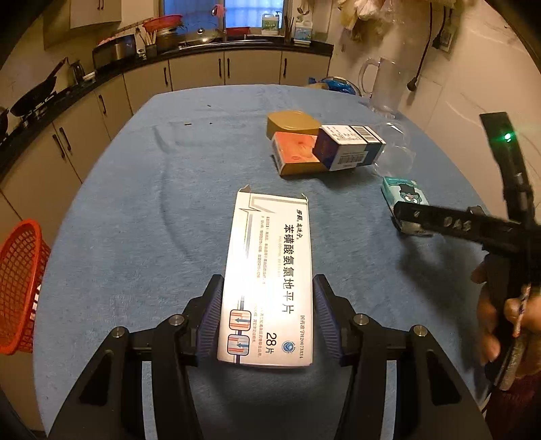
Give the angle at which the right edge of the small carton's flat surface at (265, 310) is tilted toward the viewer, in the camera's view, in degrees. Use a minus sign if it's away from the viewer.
-1

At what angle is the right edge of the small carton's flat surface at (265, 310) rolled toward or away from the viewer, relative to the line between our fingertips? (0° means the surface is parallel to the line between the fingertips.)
Away by 2 deg

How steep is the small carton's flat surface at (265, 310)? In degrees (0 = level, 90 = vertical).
7 deg

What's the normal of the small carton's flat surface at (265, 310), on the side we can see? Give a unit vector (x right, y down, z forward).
[0.05, -0.52, -0.85]

